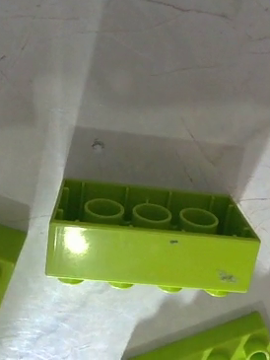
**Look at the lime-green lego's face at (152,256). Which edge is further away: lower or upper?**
Lower.

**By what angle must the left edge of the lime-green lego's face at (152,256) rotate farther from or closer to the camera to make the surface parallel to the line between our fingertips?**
Turn it 3° farther from the camera.

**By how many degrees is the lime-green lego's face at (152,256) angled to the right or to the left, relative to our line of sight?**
6° right.

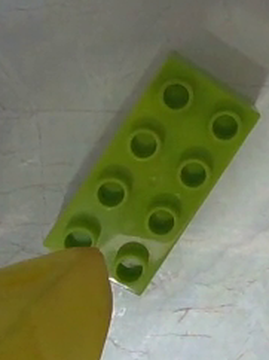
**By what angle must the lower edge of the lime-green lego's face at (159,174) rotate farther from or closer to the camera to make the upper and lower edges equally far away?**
Turn it 15° closer to the camera.

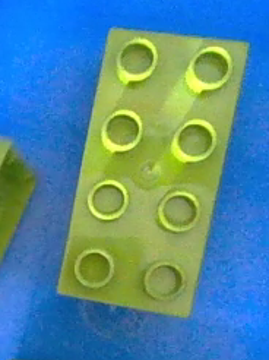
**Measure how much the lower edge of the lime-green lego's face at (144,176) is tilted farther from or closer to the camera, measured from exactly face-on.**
8° closer.

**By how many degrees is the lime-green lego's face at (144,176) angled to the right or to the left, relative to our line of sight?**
7° right.

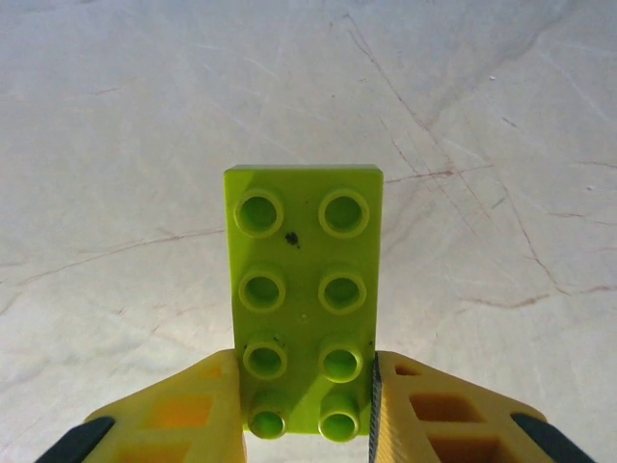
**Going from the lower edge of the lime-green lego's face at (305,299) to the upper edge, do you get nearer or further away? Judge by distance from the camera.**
Nearer.

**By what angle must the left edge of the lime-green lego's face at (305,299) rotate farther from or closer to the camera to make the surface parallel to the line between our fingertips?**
Turn it 2° closer to the camera.

